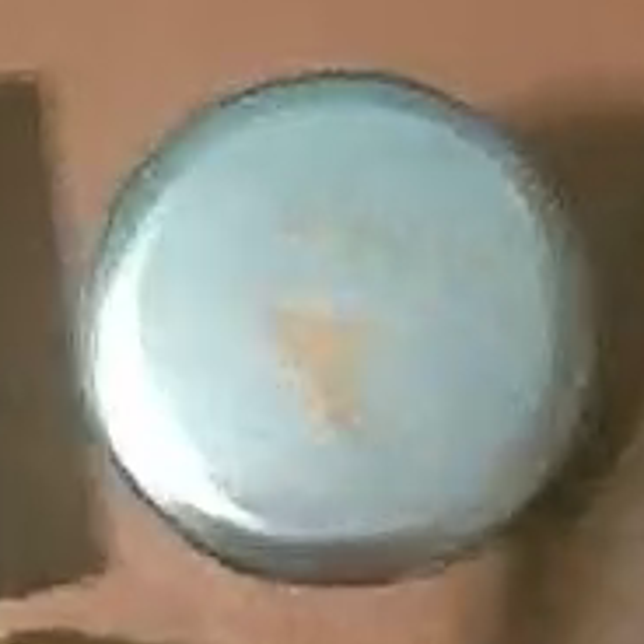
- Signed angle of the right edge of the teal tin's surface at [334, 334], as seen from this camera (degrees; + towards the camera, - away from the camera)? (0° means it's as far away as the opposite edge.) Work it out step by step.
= Normal (right, down, forward): x=-0.02, y=-0.07, z=-1.00
Result: 1
